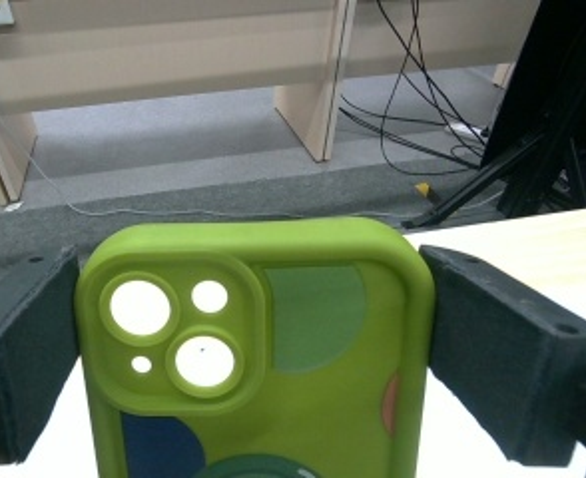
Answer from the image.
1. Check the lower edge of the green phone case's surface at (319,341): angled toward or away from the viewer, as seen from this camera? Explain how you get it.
Normal (right, down, forward): (0.17, 0.20, -0.96)
Result: away
